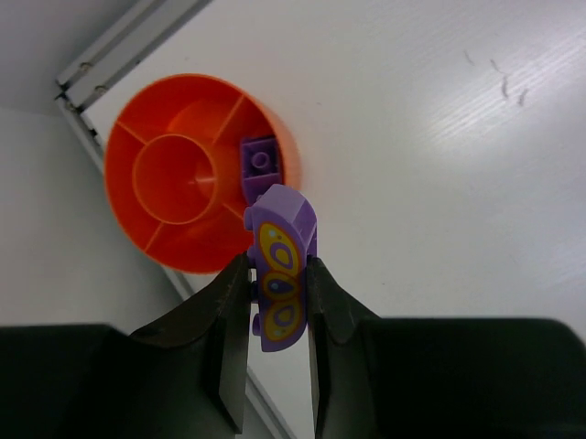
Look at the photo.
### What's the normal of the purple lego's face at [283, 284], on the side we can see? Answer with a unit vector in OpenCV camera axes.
[-0.07, 0.19, -0.98]

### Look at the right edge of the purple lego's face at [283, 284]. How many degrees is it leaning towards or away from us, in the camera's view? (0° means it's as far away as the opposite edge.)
Towards us by 6°

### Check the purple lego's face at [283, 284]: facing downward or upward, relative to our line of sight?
Downward

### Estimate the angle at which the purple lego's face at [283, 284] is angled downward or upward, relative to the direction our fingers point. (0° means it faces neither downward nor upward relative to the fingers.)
Upward by 39°

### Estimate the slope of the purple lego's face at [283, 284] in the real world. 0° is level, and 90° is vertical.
8°

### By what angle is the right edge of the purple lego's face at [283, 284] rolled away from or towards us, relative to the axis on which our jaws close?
Towards us by 4°

